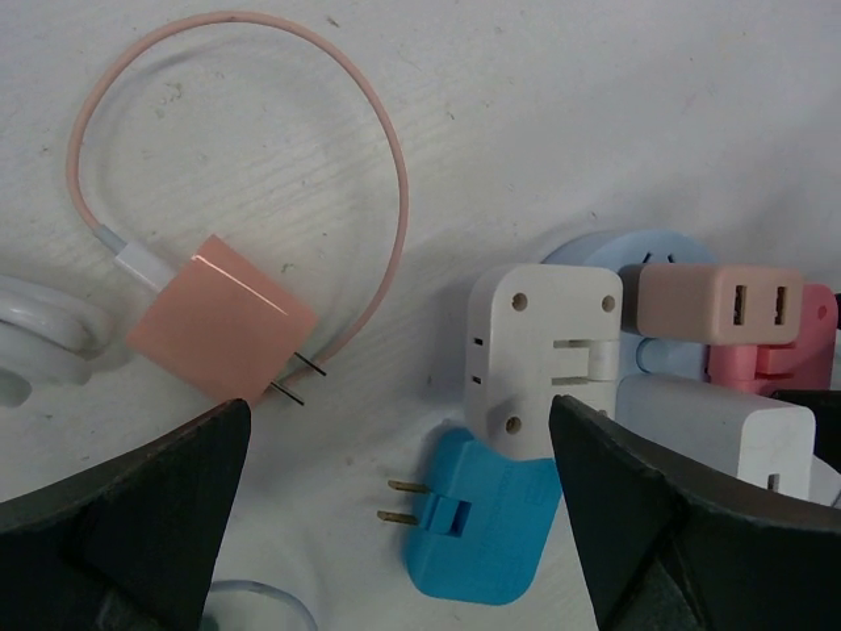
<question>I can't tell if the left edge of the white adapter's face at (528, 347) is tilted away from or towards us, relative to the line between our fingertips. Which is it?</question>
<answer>Towards us.</answer>
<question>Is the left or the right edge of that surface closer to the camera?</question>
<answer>The left edge.</answer>
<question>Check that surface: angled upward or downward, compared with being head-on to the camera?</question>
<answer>Downward.</answer>
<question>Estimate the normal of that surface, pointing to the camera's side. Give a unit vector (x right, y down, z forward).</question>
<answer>x=0.36, y=0.07, z=-0.93</answer>
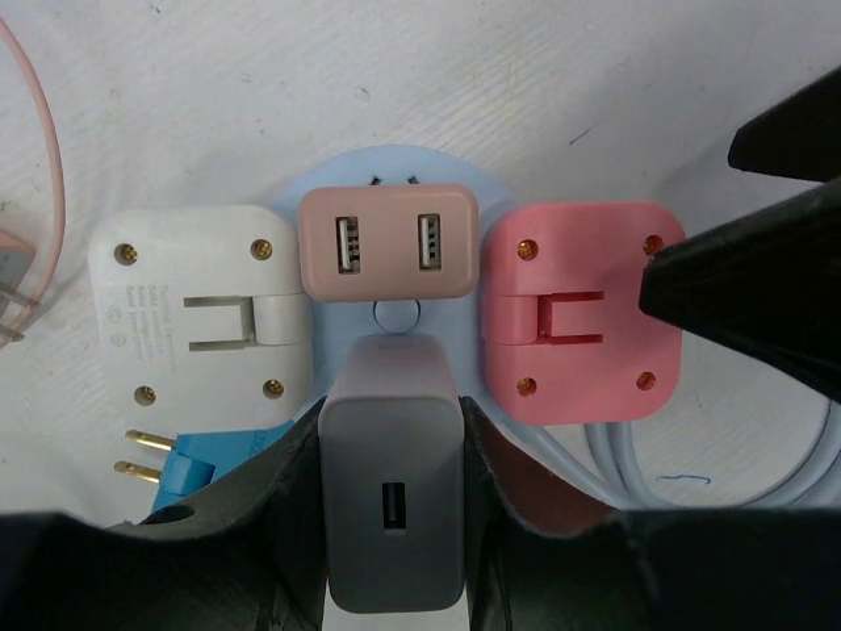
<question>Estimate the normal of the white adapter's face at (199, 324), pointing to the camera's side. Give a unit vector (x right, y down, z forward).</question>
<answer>x=0.08, y=0.17, z=-0.98</answer>
